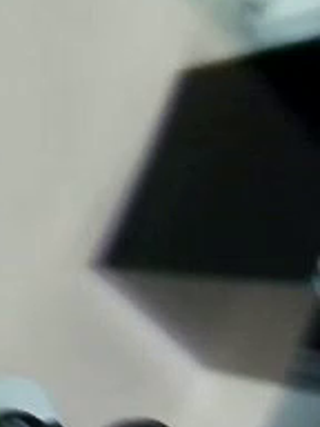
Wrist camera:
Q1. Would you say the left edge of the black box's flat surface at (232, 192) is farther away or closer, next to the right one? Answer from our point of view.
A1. farther away

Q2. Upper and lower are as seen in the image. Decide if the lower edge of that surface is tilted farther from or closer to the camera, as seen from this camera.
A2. closer to the camera

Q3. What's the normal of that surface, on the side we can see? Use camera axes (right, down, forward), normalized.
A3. x=-0.65, y=-0.50, z=-0.57

